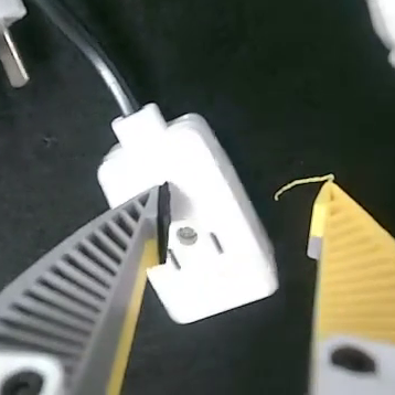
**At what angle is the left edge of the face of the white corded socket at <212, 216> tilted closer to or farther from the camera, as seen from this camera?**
Farther by 1 degree

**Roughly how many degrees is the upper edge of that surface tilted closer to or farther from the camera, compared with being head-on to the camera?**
Closer by 35 degrees

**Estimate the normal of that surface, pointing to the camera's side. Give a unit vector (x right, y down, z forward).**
(-0.03, 0.54, -0.84)

